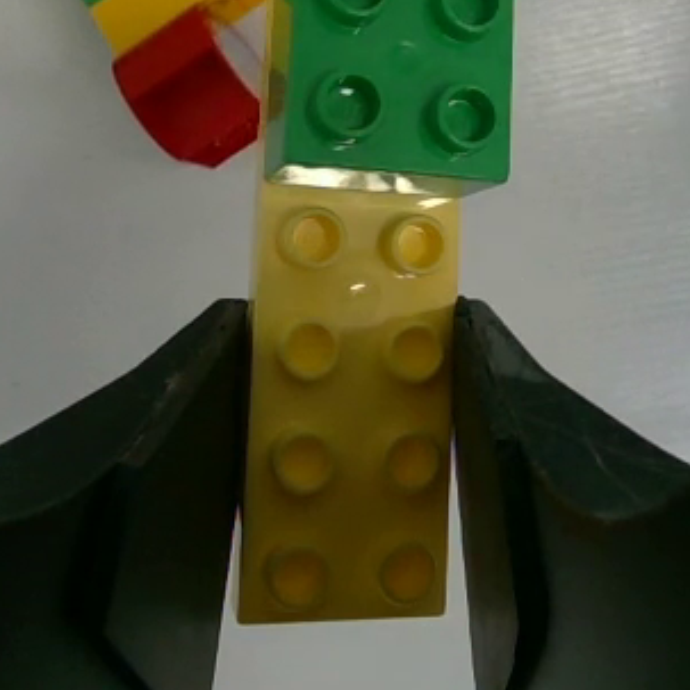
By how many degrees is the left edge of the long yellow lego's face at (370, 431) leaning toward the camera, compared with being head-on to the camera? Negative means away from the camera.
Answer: 9
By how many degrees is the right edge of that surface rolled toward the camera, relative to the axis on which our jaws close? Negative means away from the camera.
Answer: -10
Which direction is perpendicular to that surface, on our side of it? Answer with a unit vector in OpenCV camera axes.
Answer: [0.12, 0.07, -0.99]
